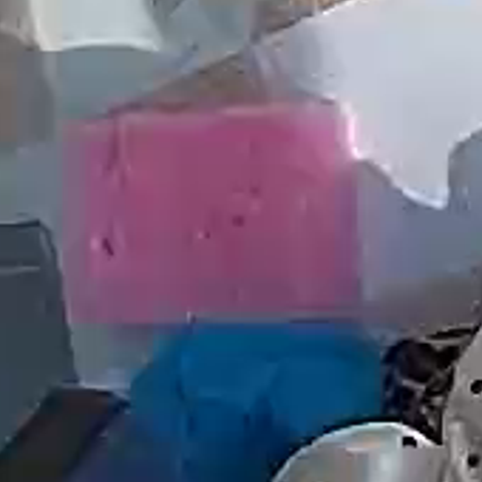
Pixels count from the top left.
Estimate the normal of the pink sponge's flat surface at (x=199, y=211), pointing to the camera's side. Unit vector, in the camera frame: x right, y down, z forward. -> (-0.61, -0.03, -0.79)
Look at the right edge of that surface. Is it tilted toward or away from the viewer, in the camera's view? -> toward
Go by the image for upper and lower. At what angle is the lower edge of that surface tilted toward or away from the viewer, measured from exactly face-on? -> 4° toward
